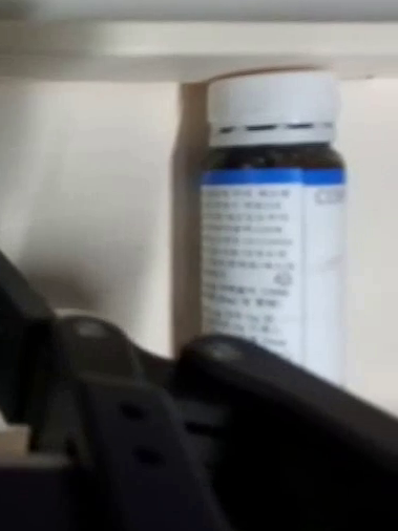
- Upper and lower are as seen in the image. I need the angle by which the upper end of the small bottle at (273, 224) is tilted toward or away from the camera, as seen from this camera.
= 0°
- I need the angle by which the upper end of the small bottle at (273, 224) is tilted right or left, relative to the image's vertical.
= 0°
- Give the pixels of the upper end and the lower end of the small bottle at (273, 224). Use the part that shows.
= (272, 72) and (274, 377)
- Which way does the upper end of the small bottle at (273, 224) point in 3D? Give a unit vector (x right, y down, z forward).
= (0.02, -1.00, -0.04)
